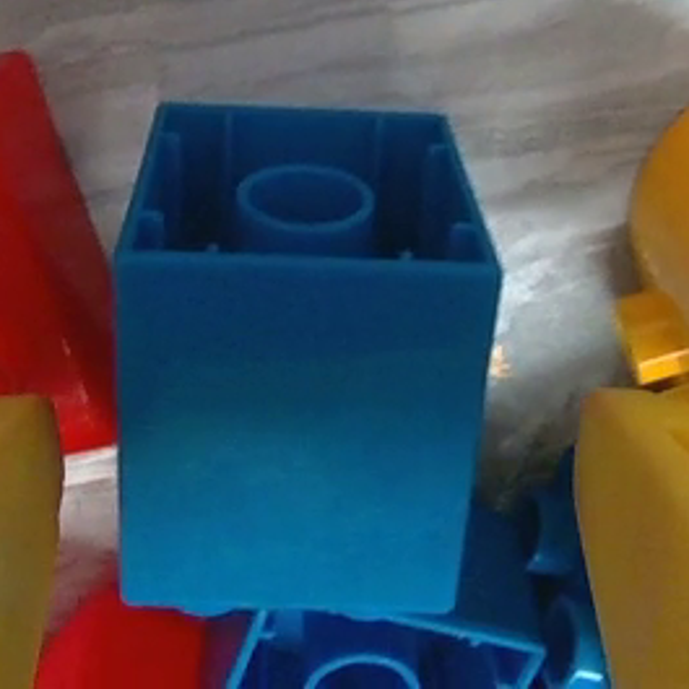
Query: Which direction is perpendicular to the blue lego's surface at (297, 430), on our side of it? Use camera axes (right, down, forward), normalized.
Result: x=0.06, y=0.52, z=-0.85
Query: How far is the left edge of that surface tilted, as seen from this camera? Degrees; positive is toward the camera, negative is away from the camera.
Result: 1
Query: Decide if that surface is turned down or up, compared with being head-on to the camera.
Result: Down.
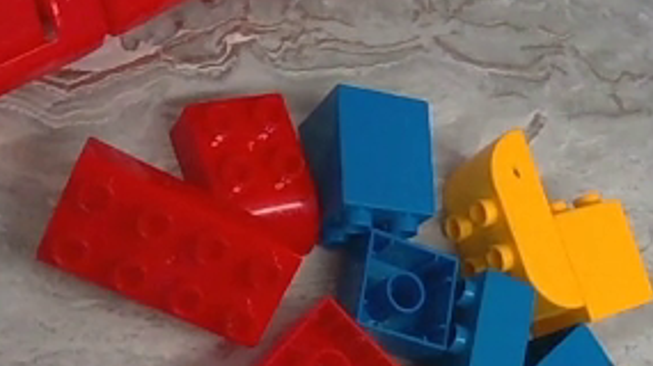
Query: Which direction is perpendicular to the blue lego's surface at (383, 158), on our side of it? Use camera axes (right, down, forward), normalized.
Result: x=0.39, y=-0.37, z=-0.84
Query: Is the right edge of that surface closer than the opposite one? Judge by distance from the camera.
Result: No.
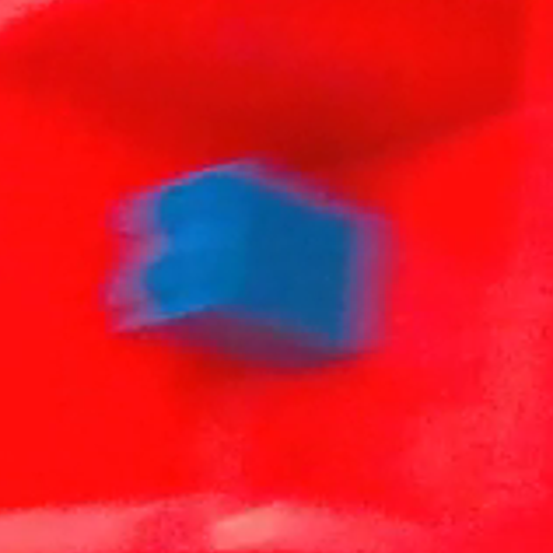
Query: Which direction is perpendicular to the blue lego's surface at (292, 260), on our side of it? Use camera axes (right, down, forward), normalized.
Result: x=0.54, y=-0.13, z=-0.83
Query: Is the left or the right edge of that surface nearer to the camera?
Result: Left.
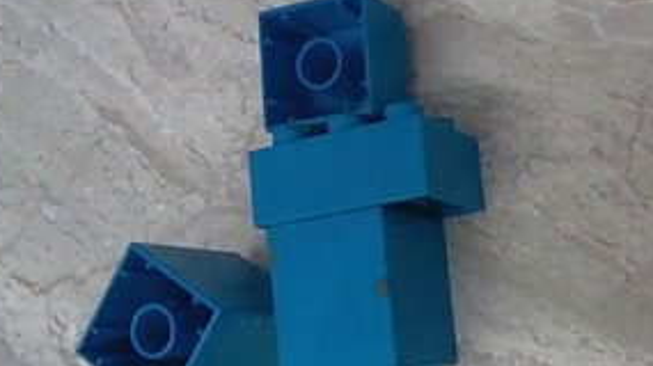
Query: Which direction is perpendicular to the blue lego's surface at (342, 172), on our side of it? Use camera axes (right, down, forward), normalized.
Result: x=-0.56, y=-0.13, z=-0.82
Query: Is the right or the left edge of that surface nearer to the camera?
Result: Right.
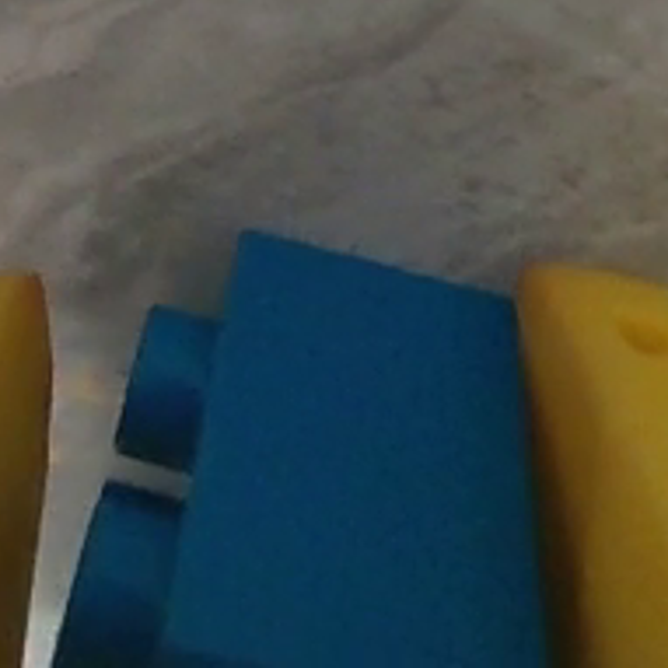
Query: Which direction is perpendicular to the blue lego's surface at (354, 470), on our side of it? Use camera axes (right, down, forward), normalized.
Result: x=0.19, y=-0.67, z=-0.72
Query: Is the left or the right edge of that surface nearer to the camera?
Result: Left.
